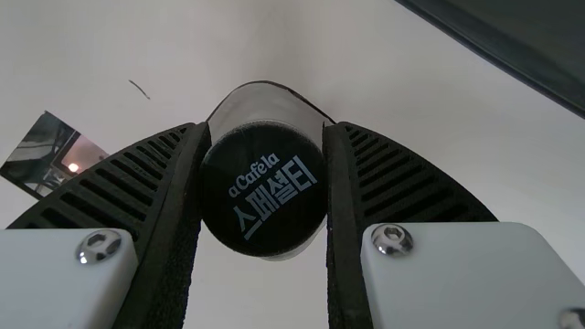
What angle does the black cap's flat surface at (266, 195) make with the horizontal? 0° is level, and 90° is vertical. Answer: 11°
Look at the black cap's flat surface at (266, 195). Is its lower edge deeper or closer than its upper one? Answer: deeper
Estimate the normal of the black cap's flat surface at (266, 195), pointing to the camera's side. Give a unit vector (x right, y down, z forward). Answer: (-0.01, 0.25, -0.97)
